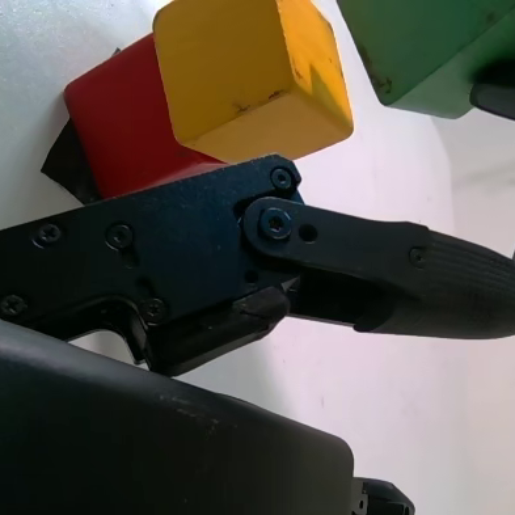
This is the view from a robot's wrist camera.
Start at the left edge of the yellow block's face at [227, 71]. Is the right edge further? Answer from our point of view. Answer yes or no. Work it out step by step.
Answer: Normal (right, down, forward): (-0.50, -0.06, -0.86)
Result: No
